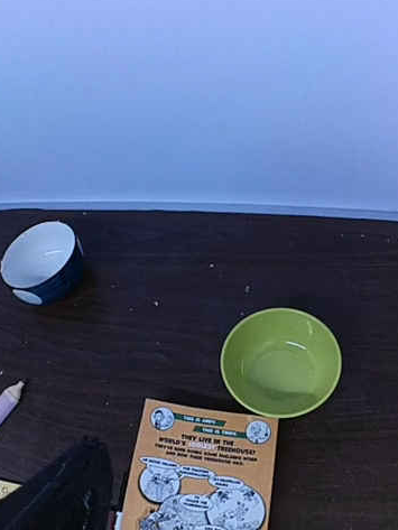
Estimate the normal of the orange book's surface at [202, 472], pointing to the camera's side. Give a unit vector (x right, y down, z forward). x=-0.11, y=-0.61, z=-0.78
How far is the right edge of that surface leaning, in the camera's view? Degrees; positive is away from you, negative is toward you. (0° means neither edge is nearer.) -7
